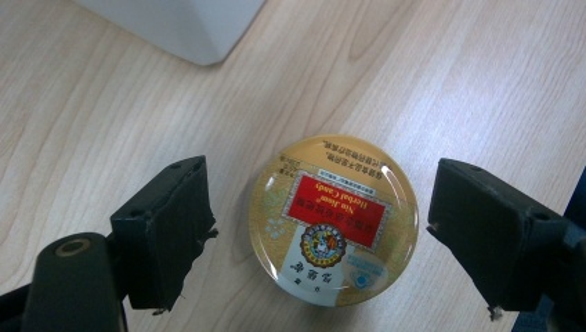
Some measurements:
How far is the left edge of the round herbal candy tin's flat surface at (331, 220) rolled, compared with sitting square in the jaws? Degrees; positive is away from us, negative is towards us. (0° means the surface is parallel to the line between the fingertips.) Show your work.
Normal (right, down, forward): (-0.02, -0.16, -0.99)
Line between the fingertips: (1.00, 0.00, 0.00)
Result: 1
